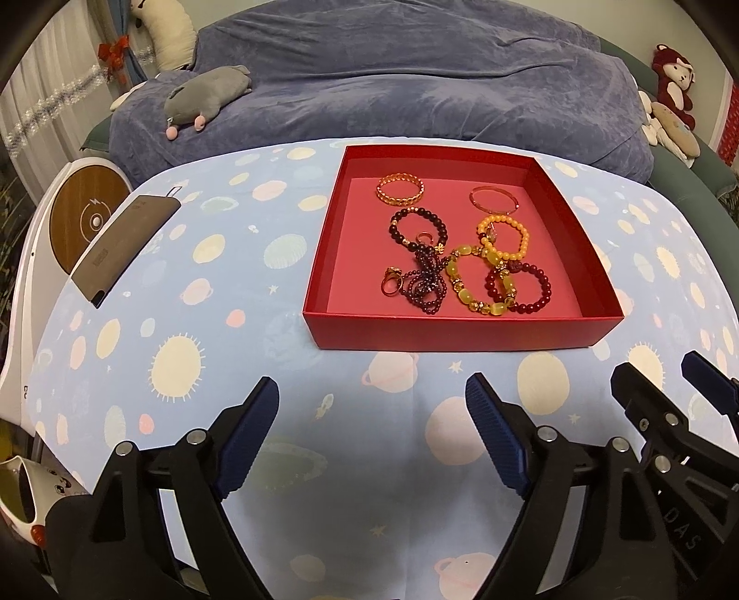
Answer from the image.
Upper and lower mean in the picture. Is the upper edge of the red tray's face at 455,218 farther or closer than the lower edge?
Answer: farther
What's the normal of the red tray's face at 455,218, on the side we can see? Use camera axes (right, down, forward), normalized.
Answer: x=-0.06, y=-0.56, z=-0.83
